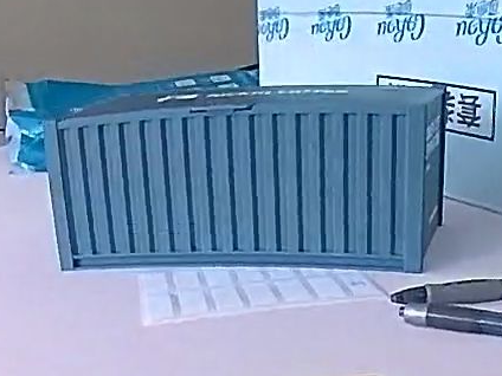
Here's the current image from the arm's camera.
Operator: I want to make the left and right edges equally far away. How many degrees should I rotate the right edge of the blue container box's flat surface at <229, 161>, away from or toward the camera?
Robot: Turn it 20° away from the camera.
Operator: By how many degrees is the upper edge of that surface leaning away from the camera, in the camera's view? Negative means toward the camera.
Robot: -8
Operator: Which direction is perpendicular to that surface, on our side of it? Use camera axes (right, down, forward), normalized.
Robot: x=-0.31, y=0.16, z=-0.94
